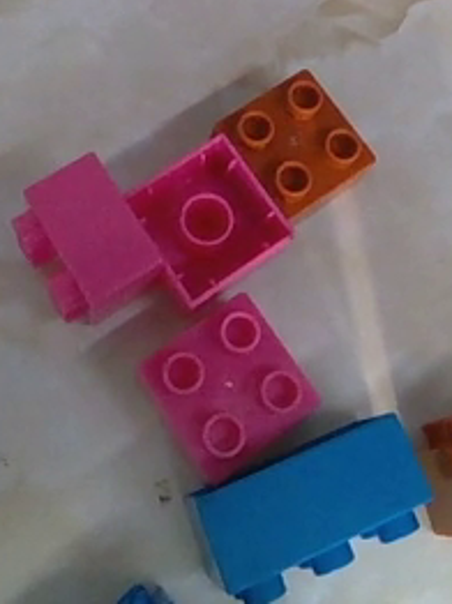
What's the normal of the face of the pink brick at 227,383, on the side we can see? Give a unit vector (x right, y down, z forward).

(0.13, -0.15, -0.98)

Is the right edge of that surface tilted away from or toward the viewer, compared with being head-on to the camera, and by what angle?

8° away

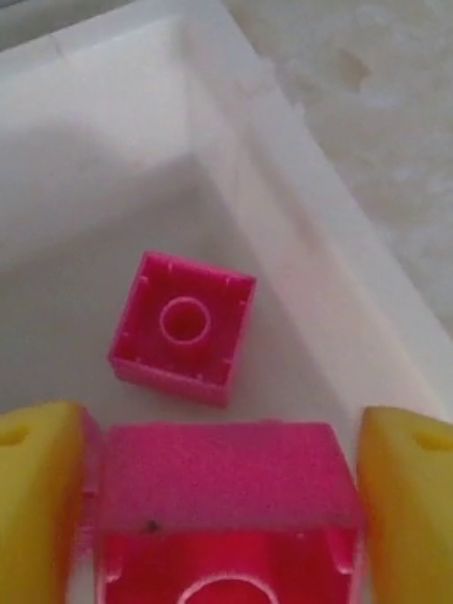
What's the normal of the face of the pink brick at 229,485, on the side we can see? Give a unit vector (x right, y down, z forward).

(0.06, -0.89, -0.46)

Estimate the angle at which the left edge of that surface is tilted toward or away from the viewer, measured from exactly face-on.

5° toward

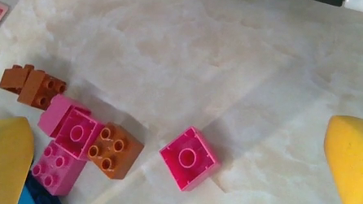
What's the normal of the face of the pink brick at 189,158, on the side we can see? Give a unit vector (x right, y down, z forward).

(-0.23, -0.25, -0.94)

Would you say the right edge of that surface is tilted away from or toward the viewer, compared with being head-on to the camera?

Toward

